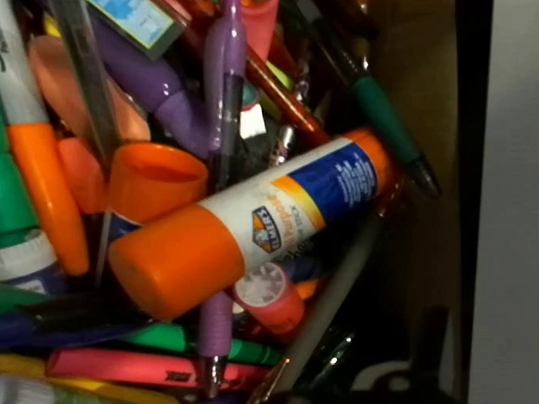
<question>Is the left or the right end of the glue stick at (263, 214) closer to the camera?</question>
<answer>left</answer>
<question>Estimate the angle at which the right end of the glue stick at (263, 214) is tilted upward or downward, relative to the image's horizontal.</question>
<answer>up by 29°</answer>
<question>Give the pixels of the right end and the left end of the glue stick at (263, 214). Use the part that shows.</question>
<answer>(383, 146) and (126, 292)</answer>
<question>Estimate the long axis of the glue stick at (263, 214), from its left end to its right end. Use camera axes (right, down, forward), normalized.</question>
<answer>(0.76, -0.46, 0.46)</answer>
